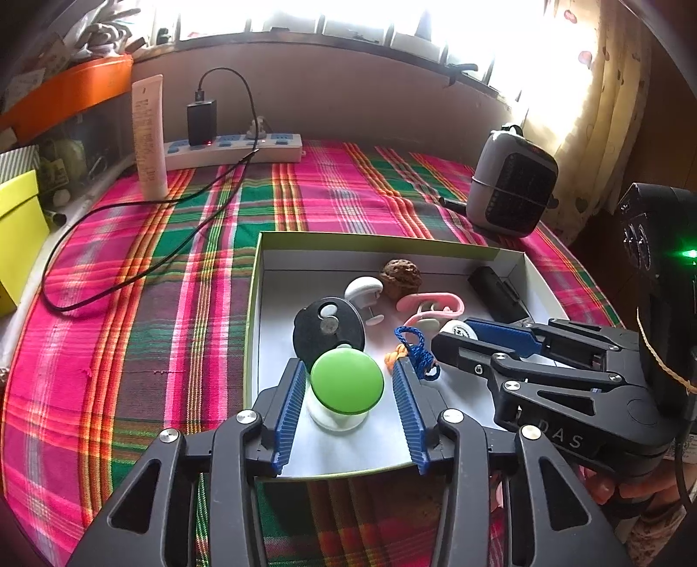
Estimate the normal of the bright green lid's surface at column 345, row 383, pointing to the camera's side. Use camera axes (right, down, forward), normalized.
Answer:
(0.16, -0.66, -0.74)
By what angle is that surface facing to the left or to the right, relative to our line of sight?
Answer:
right by 9 degrees
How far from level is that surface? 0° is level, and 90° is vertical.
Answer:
3 degrees
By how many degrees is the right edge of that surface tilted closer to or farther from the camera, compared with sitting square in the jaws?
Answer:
farther by 9 degrees
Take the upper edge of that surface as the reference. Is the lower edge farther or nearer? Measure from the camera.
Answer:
nearer
